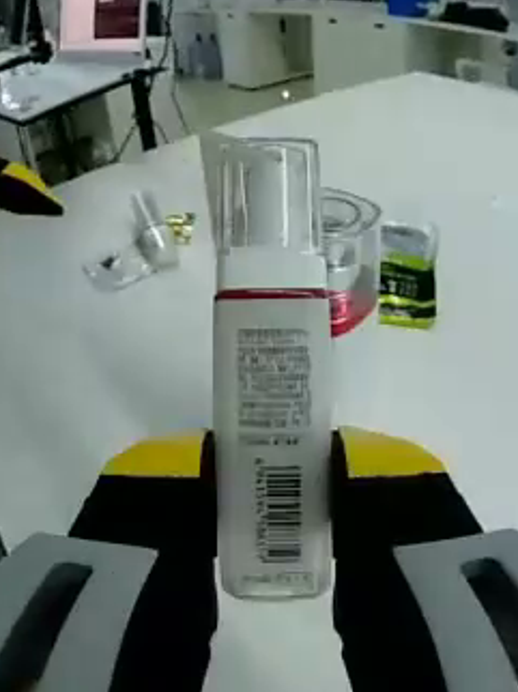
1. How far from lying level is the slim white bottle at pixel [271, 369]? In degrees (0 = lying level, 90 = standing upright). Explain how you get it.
Ends: upper [267, 137]; lower [277, 597]
Axis, lower to upper (right, down, forward): (-0.02, -1.00, 0.05)
Up: (-0.09, -0.70, -0.71)
Result: 41°
